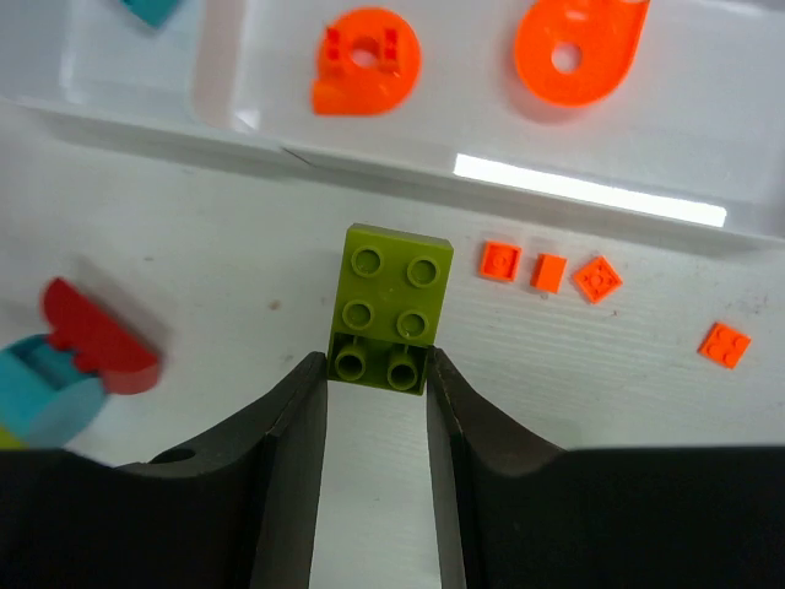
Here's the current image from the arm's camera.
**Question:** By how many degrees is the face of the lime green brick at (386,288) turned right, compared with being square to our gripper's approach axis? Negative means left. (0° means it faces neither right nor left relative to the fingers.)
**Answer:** -3

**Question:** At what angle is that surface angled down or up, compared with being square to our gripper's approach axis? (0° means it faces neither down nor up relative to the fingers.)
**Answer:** Up by 36 degrees

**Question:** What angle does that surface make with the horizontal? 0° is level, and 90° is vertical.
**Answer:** 8 degrees

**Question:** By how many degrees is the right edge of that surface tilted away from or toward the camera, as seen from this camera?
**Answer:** Toward by 3 degrees

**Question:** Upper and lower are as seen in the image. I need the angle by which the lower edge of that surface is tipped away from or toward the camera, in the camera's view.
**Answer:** Away by 13 degrees

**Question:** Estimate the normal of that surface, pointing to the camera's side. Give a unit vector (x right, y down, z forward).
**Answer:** (-0.04, 0.24, -0.97)

